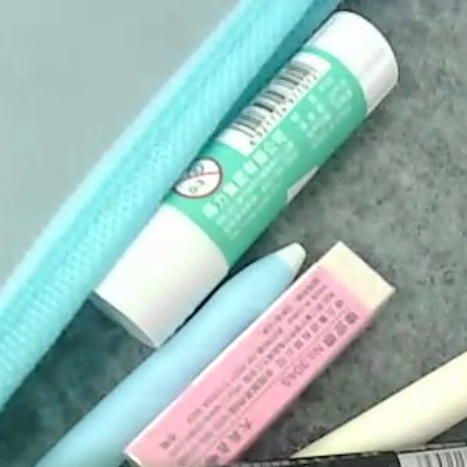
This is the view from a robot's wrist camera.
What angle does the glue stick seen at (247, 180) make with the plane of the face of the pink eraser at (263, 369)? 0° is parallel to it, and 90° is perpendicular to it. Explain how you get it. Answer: Ends: lower (118, 323); upper (380, 31)
Axis, upper to lower (right, down, forward): x=-0.63, y=0.72, z=-0.31
Other normal: x=0.03, y=-0.38, z=-0.93
Result: 0 degrees
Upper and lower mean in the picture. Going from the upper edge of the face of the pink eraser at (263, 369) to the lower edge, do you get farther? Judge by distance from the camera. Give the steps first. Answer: Normal (right, down, forward): x=0.03, y=-0.38, z=-0.93
Result: no
